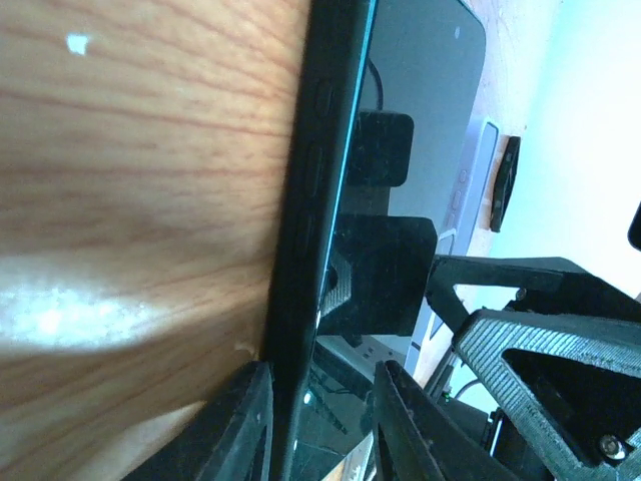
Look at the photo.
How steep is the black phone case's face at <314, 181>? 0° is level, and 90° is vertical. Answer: 75 deg
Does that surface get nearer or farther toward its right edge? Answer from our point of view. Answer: nearer
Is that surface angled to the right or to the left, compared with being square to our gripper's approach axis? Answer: left
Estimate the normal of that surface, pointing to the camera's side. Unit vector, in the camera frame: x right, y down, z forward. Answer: [-0.28, 0.19, -0.94]
